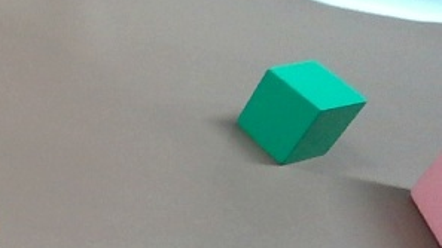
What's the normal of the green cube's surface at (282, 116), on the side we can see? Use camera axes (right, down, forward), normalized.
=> [-0.67, 0.12, -0.73]
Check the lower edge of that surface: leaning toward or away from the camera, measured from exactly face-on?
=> Away
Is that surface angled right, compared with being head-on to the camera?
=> No
